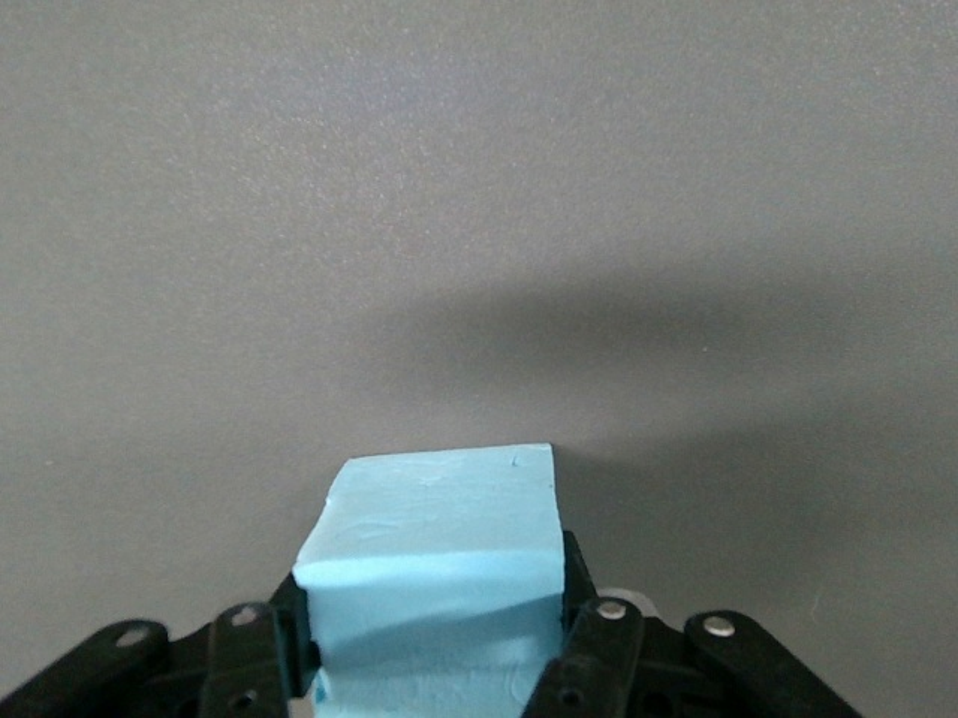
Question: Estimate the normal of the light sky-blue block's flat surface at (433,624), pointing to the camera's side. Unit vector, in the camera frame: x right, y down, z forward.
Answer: x=-0.05, y=0.18, z=-0.98

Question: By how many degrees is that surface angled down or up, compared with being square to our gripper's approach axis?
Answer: Down by 6 degrees.

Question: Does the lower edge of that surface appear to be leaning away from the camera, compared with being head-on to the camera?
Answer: Yes.

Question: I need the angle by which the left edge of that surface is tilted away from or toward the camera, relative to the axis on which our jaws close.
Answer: Away by 2 degrees.

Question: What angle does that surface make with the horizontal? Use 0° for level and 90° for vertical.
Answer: 1 degree.

